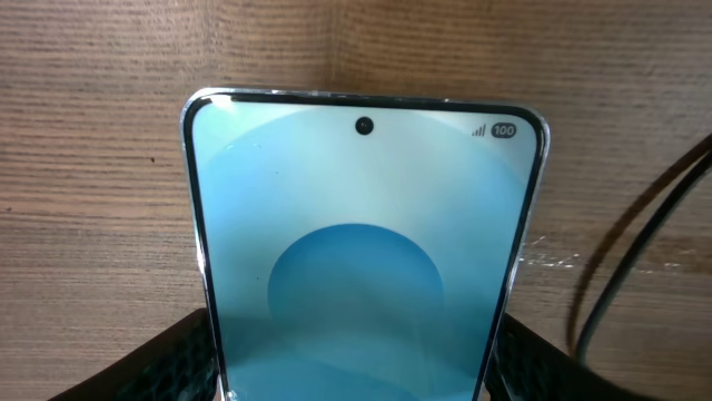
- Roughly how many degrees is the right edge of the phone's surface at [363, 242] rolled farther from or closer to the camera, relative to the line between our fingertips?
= 0 degrees
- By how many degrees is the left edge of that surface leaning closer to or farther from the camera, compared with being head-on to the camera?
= 1 degree closer
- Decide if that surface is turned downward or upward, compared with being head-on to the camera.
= down
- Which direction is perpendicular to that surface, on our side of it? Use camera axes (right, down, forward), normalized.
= x=-0.01, y=0.37, z=-0.93
